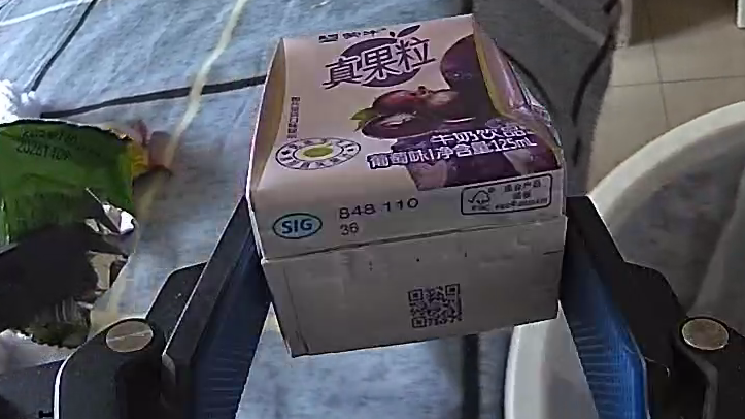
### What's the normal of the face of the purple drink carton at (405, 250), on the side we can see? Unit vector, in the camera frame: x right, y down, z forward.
(0.03, 0.56, -0.83)

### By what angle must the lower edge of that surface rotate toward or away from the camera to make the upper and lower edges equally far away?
turn it toward the camera by 38 degrees

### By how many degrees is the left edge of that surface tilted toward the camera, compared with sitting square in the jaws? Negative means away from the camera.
5

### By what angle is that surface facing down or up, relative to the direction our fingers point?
down by 5 degrees

